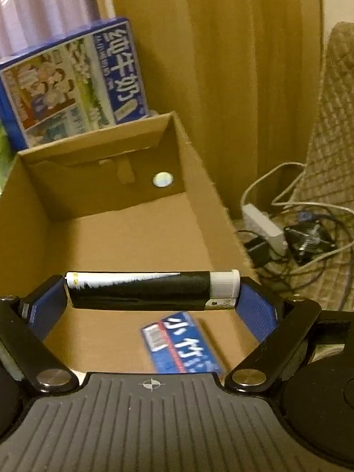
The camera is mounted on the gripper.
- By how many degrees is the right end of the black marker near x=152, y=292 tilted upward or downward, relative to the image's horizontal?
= 0 degrees
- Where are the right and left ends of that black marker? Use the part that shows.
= x=240, y=290 and x=65, y=290
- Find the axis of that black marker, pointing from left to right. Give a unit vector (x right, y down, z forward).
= x=1.00, y=-0.01, z=0.04
